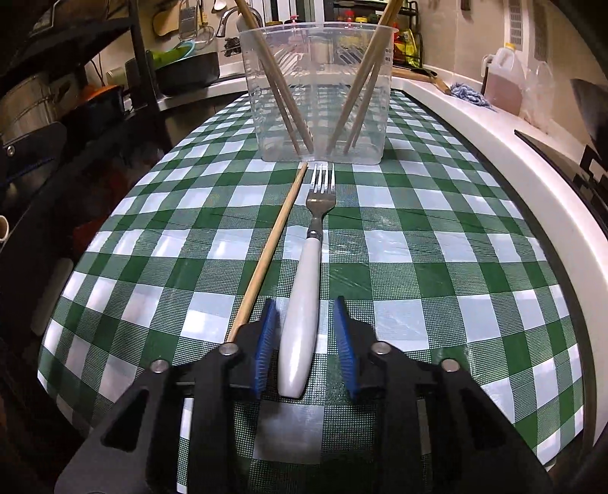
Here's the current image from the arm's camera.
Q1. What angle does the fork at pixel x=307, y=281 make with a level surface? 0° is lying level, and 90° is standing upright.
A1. 5 degrees

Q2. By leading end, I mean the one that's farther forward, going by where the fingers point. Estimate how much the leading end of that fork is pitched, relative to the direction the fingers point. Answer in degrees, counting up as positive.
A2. 30

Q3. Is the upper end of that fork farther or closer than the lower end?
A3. farther

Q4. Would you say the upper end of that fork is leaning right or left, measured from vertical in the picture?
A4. right

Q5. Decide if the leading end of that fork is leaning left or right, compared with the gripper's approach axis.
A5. right

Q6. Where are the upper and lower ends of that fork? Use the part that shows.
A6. x=325, y=164 and x=288, y=397

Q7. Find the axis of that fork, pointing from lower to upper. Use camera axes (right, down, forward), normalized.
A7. x=0.13, y=-0.69, z=0.71

